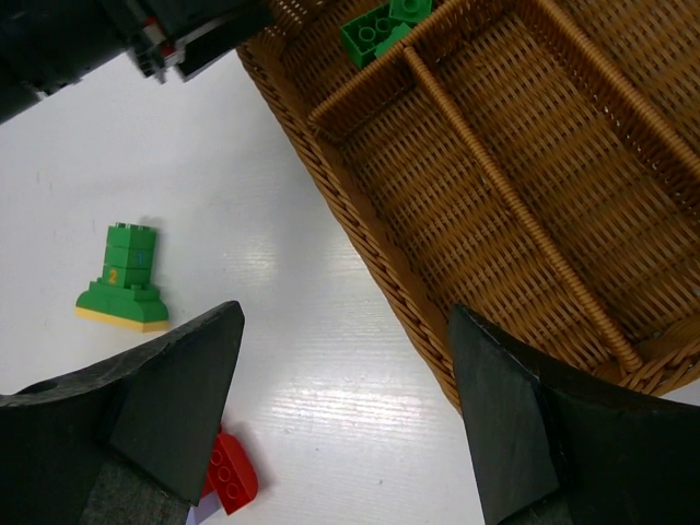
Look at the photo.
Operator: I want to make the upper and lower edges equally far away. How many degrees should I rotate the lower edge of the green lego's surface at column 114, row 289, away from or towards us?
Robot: 0 deg
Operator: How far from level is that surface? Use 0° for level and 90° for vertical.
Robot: 2 deg
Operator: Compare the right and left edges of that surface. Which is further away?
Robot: Left
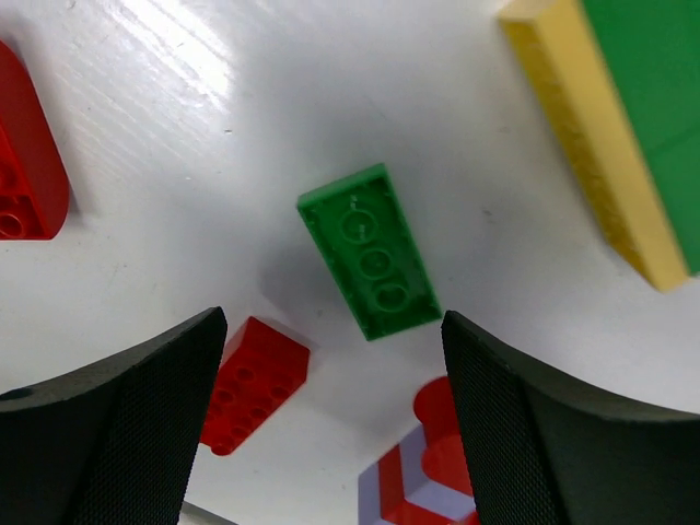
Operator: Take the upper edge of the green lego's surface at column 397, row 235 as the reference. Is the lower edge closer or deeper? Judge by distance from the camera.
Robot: Deeper
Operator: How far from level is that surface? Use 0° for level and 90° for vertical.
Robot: 3 deg
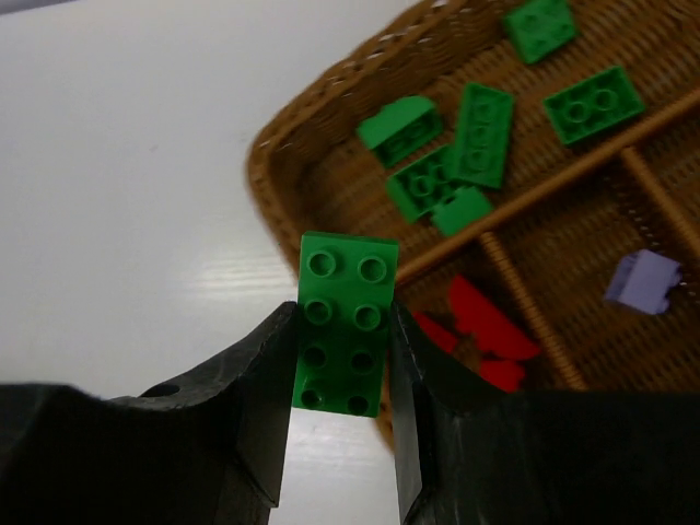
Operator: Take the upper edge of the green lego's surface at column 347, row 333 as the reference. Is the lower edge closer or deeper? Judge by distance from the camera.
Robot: Deeper
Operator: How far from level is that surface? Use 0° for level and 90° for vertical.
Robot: 19 deg
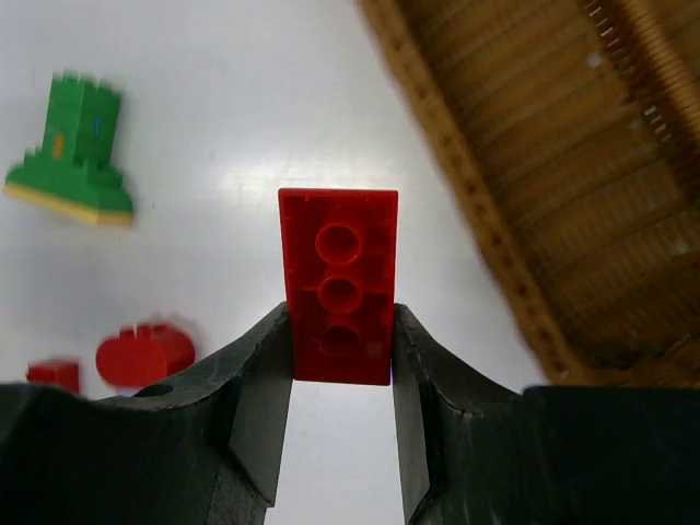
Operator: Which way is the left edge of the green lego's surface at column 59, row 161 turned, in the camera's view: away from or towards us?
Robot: Away
